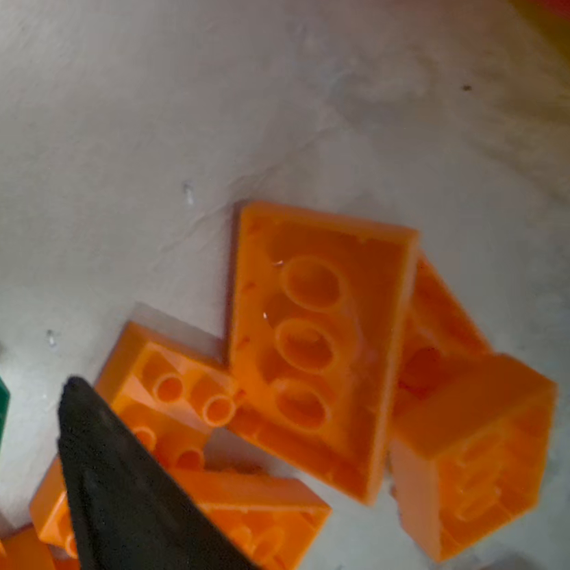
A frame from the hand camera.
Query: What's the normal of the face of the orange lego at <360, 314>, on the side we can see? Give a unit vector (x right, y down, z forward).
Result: (-0.31, 0.34, -0.89)
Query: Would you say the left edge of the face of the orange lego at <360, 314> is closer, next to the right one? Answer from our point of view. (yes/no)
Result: No
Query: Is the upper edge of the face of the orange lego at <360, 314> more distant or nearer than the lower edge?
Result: Nearer
